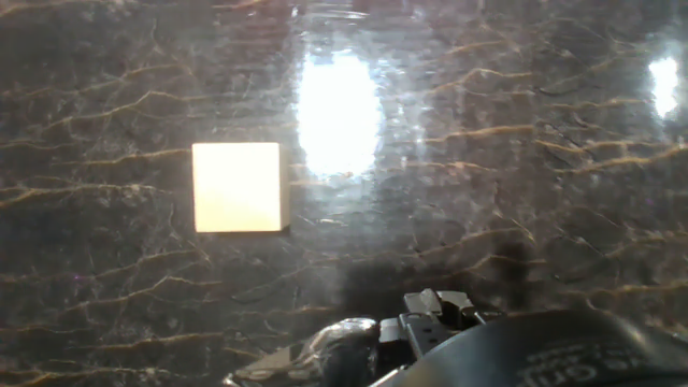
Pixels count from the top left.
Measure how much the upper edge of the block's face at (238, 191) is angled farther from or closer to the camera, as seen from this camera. farther by 1 degree
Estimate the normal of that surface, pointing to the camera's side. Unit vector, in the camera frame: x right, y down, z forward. (-0.02, -0.01, -1.00)
